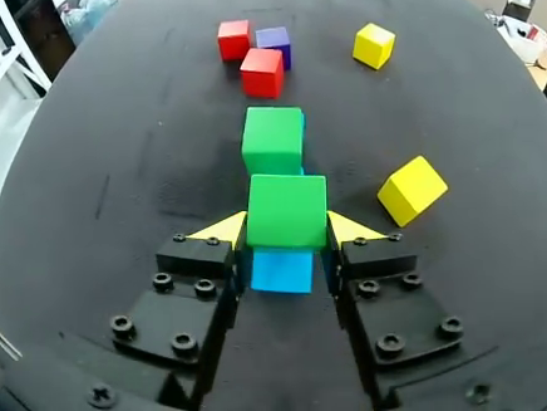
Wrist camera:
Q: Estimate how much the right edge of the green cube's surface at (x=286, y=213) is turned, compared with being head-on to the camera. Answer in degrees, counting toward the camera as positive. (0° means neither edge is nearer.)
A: 0
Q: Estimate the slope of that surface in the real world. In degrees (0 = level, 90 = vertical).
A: 7°.
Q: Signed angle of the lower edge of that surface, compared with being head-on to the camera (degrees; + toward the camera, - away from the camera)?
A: 11
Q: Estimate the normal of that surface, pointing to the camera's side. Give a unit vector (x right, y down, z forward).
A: (-0.05, -0.22, -0.97)
